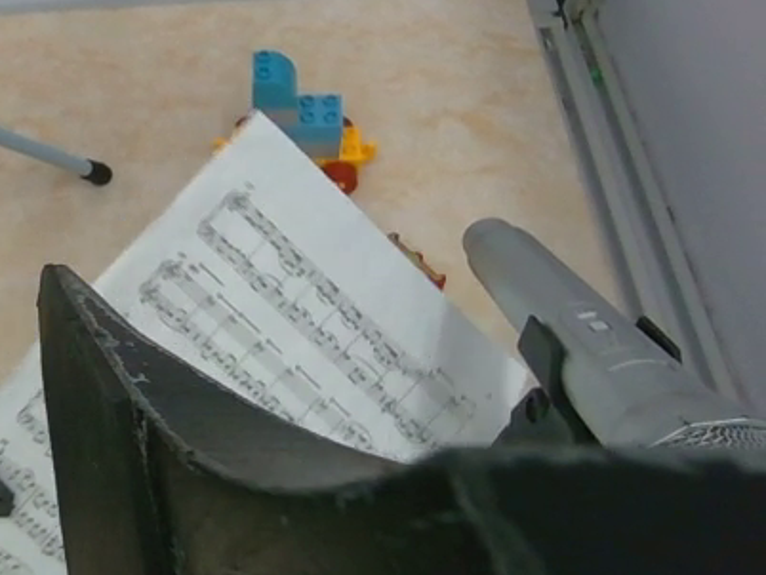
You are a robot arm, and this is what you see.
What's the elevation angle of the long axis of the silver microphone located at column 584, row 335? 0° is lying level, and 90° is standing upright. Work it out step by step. Ends: upper column 476, row 222; lower column 718, row 471
Axis, lower to upper (right, down, forward): (-0.19, -0.41, 0.89)
Up: (0.14, -0.51, -0.85)
Result: 35°
